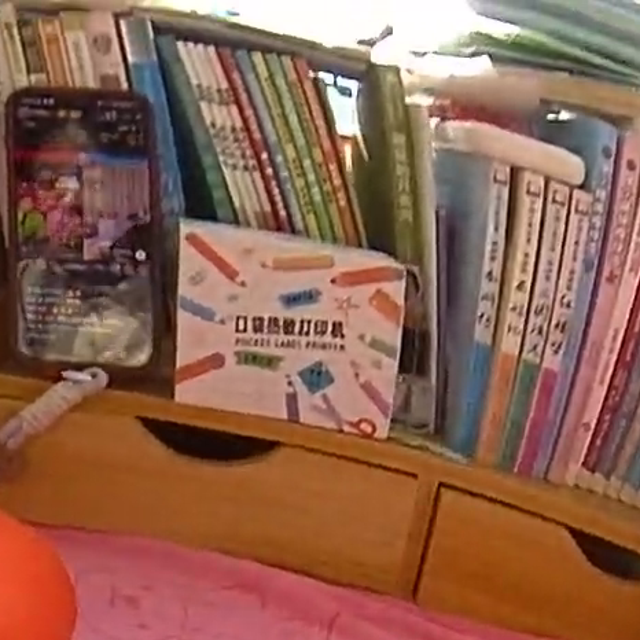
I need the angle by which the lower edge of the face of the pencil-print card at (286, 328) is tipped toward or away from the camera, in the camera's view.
10 degrees away

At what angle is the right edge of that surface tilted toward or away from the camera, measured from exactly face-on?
7 degrees away

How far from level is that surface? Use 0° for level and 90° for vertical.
88 degrees

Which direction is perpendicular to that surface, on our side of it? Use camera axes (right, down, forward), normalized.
x=0.15, y=0.17, z=-0.97

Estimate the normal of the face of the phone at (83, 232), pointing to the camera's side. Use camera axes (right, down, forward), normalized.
x=0.13, y=-0.15, z=-0.98

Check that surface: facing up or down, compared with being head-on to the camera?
Up

